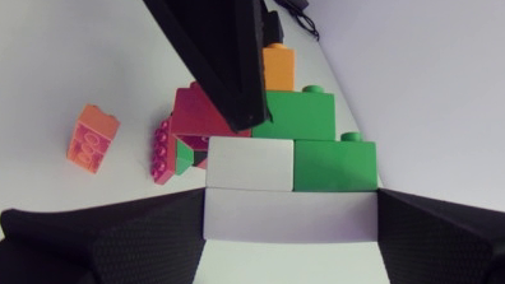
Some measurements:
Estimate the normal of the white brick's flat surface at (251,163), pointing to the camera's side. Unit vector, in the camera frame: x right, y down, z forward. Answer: [-0.13, -0.21, -0.97]
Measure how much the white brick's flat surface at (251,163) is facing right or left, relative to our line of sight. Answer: 8 deg left
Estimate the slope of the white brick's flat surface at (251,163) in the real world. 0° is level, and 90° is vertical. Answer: 53 deg
